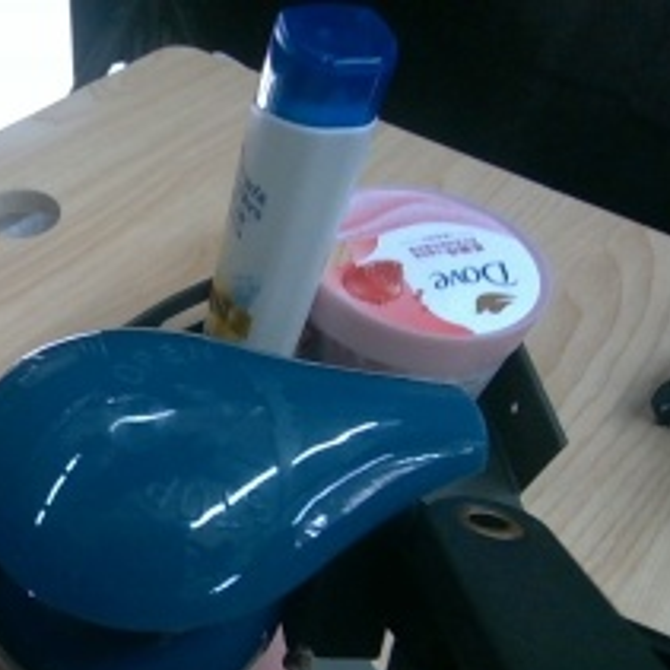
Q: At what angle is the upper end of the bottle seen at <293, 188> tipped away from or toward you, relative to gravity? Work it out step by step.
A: Ends: upper <344, 4>; lower <248, 346>
Axis, lower to upper (right, down, forward): (0.26, -0.71, -0.65)
Up: (0.26, -0.69, -0.68)
Result: 2 deg away
